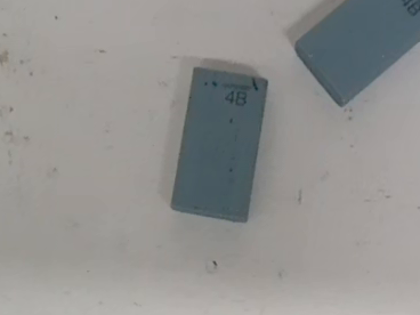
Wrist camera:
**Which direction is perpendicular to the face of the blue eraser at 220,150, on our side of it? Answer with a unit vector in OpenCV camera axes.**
x=-0.08, y=-0.22, z=-0.97

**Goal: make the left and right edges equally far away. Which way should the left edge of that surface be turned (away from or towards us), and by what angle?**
Turn it 4° towards us.

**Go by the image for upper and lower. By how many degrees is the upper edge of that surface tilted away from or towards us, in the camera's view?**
13° away from us.

